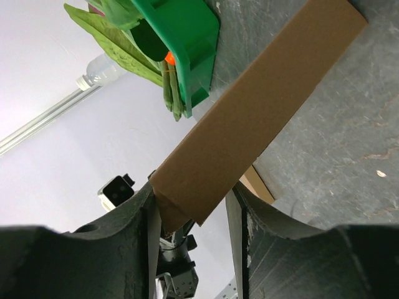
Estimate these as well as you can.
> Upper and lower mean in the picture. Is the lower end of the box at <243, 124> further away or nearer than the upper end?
nearer
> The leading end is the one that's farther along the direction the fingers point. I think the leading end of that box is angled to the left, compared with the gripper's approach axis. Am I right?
no
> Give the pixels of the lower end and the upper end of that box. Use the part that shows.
<158, 222> and <348, 2>
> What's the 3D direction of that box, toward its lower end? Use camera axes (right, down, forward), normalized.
[-0.66, 0.75, -0.07]
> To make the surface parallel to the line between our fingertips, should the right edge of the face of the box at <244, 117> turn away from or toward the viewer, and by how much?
turn it toward the viewer by 3°
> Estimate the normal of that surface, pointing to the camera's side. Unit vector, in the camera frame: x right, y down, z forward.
[0.07, -0.04, -1.00]
